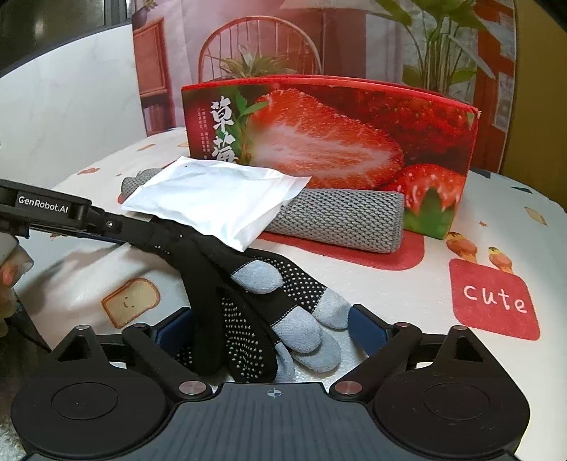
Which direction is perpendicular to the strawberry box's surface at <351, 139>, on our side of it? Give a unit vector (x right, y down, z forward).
[-0.43, 0.52, -0.73]
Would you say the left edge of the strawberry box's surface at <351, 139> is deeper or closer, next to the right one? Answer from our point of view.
deeper
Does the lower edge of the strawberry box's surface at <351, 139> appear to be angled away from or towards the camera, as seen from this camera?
away from the camera
